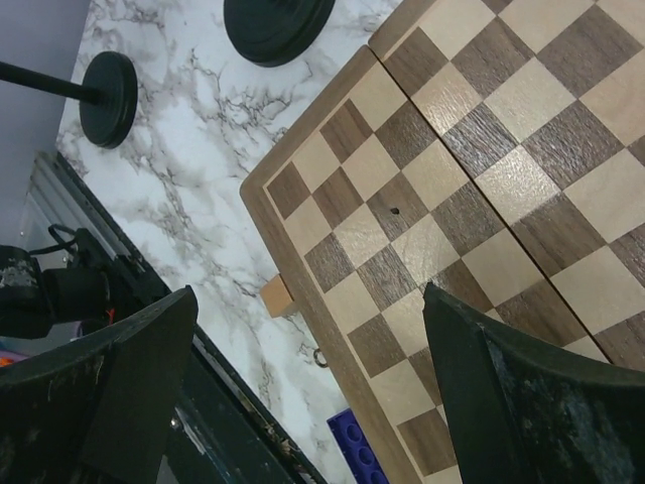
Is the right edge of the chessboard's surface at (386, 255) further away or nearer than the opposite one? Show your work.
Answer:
Normal (right, down, forward): [-0.59, 0.01, -0.81]
Result: nearer
